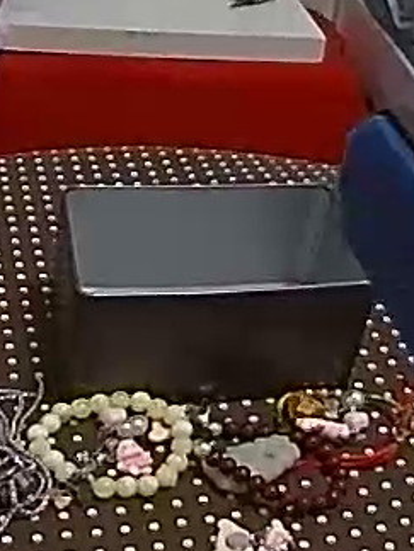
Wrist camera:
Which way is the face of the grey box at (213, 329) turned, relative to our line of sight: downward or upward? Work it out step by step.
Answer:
Normal (right, down, forward): (0.22, 0.56, -0.80)
Result: downward
